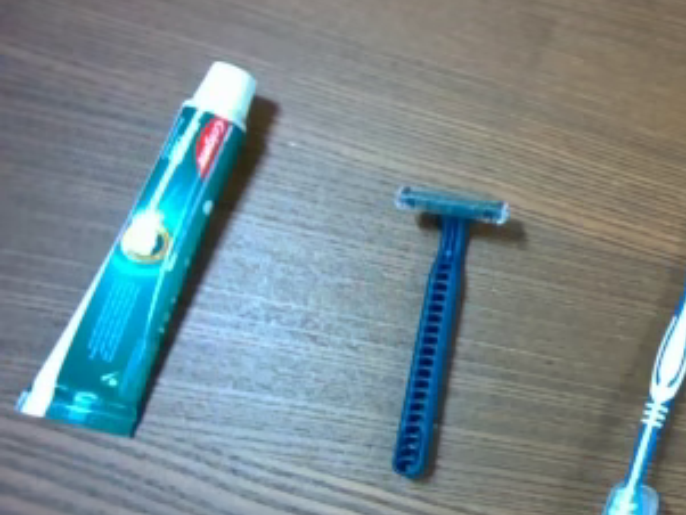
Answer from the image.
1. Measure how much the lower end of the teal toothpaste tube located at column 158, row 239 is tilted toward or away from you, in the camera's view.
Toward by 5 degrees
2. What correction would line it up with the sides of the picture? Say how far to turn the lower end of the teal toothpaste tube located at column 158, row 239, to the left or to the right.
Turn it right by 24 degrees
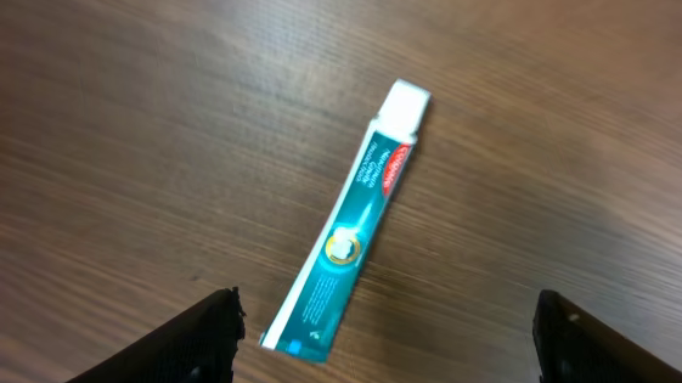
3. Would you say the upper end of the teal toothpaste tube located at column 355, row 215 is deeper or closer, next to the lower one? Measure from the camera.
Closer
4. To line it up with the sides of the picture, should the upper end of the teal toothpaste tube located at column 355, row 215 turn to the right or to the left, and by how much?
Turn it left by 24 degrees
